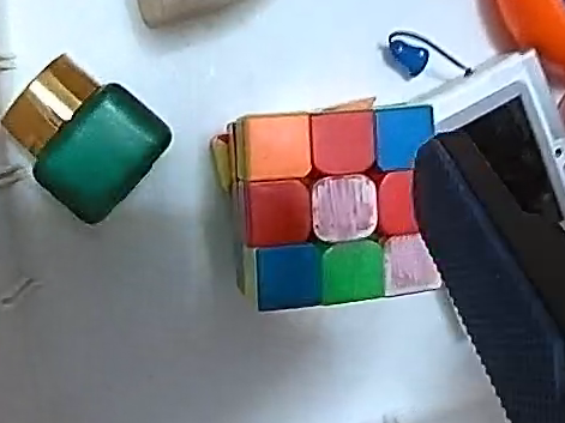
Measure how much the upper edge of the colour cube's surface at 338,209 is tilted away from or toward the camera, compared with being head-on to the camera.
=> toward the camera by 5°
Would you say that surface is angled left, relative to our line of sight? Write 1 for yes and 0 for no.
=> 0
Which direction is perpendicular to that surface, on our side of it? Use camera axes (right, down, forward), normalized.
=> [0.19, 0.08, -0.98]
